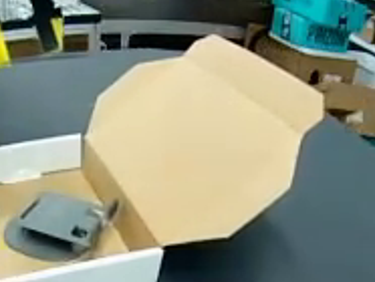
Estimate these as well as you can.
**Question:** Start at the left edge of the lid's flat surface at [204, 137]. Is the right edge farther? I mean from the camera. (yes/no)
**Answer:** no

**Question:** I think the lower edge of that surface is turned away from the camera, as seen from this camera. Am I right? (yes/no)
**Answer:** no

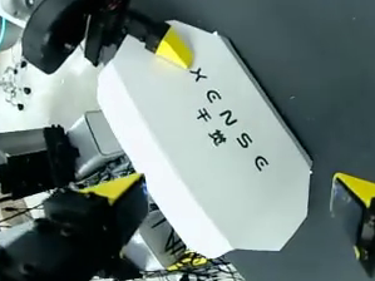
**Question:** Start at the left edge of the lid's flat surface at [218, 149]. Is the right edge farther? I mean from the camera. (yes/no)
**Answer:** yes

